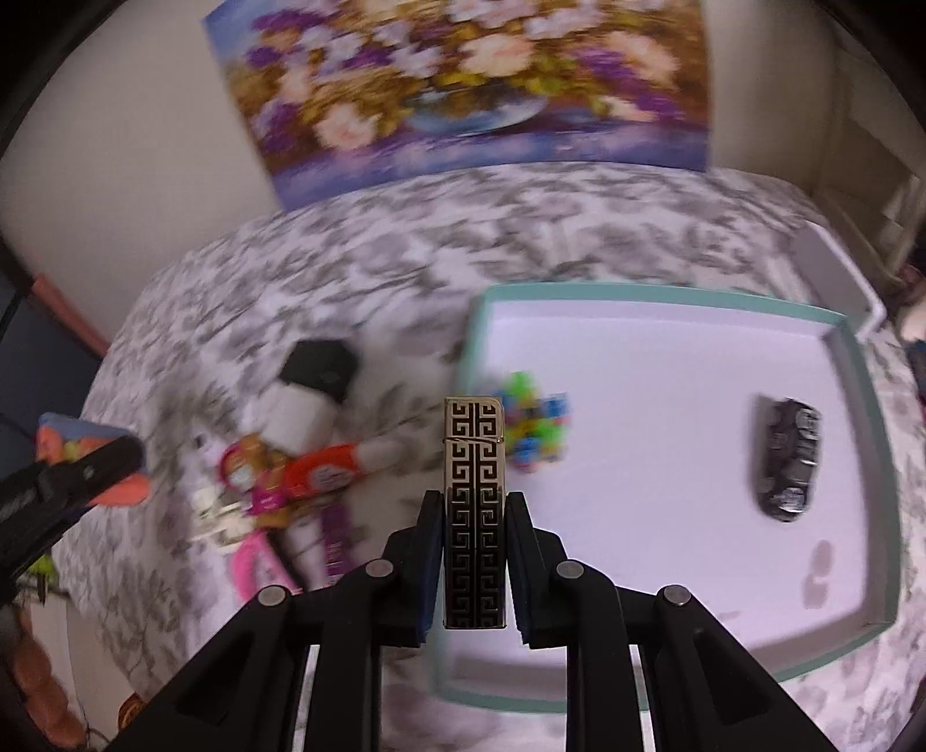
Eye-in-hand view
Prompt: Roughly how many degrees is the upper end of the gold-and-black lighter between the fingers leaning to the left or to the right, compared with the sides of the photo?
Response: 2° left

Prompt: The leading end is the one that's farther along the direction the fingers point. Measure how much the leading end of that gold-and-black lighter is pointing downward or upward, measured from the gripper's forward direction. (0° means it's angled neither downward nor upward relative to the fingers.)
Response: 61° up

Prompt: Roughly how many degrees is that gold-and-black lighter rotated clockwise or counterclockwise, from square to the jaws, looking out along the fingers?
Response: 2° CCW

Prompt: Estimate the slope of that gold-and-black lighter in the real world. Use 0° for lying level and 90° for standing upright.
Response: 13°

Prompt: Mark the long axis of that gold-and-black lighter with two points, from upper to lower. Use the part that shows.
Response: [470, 396] and [478, 630]

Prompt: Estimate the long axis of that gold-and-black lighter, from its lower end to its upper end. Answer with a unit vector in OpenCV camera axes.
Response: x=-0.03, y=-0.94, z=0.33

